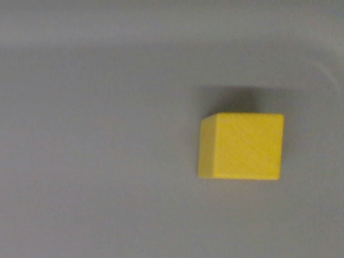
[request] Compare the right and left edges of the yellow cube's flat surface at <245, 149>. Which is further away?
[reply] Right
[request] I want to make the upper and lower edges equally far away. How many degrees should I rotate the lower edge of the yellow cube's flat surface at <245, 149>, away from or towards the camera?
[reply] Turn it away from the camera by 5°
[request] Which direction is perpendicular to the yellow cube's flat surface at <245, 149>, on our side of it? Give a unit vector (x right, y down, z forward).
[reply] [0.21, -0.12, -0.97]
